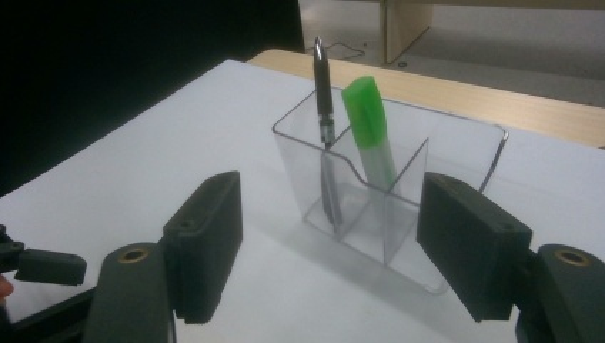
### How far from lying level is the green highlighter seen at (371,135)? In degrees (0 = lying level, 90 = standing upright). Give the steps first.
Ends: upper (358,78); lower (383,191)
Axis, lower to upper (right, down, forward): (-0.30, -0.83, -0.48)
Up: (-0.18, -0.70, -0.69)
Result: 75°

